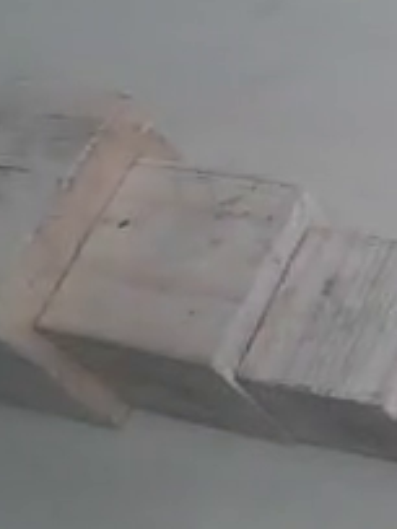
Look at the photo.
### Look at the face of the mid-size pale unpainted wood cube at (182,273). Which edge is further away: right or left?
left

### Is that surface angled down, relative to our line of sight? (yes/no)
no

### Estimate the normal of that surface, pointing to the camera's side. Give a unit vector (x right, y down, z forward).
x=-0.42, y=-0.48, z=-0.77

